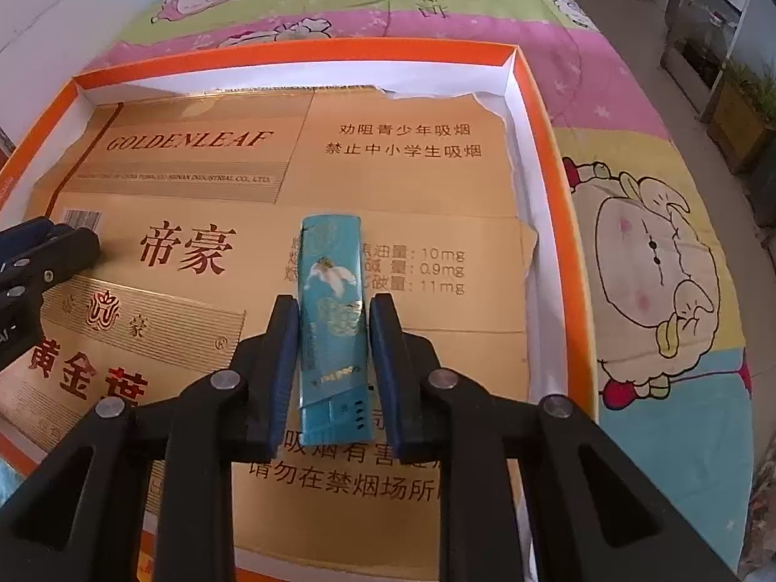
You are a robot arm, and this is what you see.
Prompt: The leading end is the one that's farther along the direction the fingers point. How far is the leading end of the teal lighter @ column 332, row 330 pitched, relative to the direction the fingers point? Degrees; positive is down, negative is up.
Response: -41

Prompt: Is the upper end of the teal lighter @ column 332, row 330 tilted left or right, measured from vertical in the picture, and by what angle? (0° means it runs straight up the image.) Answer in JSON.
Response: {"direction": "left", "degrees": 4}

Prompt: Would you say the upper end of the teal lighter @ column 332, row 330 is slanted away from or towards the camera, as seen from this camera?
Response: Away.

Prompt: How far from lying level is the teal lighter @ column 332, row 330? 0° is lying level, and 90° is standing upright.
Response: 3°.

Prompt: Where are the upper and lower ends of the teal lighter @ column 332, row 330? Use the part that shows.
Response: column 325, row 214 and column 339, row 444

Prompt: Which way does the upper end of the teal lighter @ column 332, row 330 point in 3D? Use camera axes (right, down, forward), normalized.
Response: (-0.12, -0.93, 0.35)

